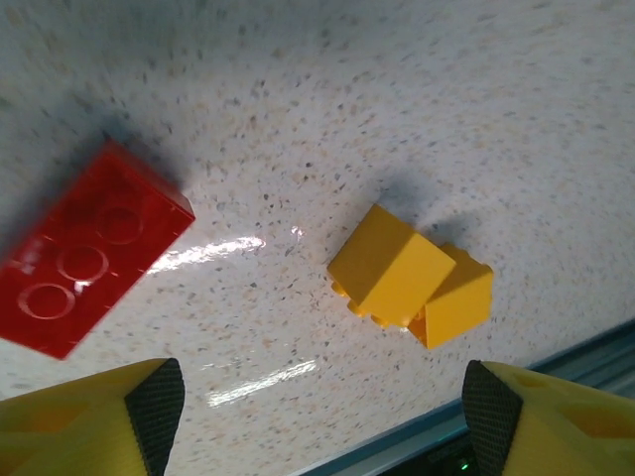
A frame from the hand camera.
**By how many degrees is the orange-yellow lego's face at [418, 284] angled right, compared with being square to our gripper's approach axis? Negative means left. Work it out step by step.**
Normal (right, down, forward): x=0.39, y=0.43, z=-0.82
Fingers: x=0.02, y=-0.46, z=0.89
Result: 24

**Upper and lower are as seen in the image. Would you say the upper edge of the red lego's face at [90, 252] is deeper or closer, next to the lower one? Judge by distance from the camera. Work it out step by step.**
Normal (right, down, forward): x=0.37, y=0.39, z=-0.84
Result: Closer

